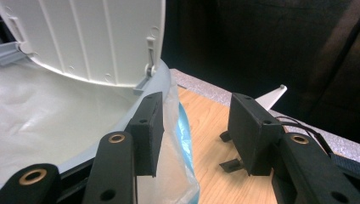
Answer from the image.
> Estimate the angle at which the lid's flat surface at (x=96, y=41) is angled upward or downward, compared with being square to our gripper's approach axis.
down by 18 degrees
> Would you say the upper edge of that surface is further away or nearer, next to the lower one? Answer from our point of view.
nearer
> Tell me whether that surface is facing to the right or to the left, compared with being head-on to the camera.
left
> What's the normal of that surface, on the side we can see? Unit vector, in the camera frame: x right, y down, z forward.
(-0.30, 0.56, -0.77)
